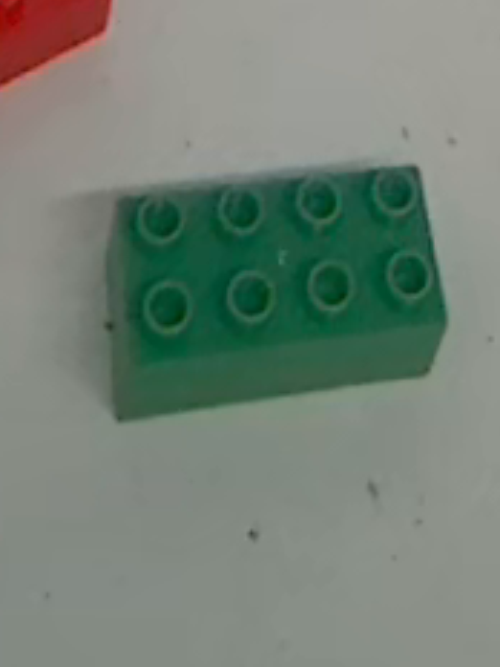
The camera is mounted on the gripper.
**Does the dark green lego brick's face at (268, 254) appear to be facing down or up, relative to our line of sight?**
up

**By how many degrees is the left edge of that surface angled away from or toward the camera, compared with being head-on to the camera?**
toward the camera by 10 degrees

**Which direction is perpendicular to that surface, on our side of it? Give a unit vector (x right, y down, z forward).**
[0.15, -0.36, -0.92]

